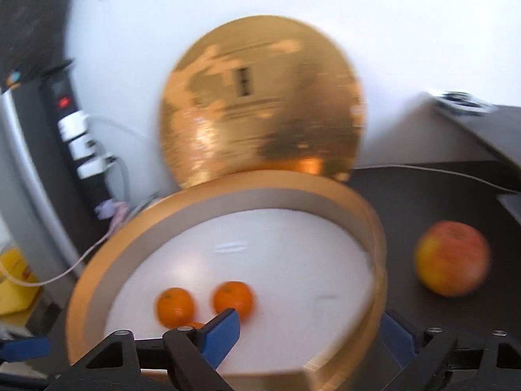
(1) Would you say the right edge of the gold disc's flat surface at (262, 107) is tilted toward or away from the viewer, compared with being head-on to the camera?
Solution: Toward
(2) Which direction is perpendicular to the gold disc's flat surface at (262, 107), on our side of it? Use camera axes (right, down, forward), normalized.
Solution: (-0.30, 0.25, -0.92)
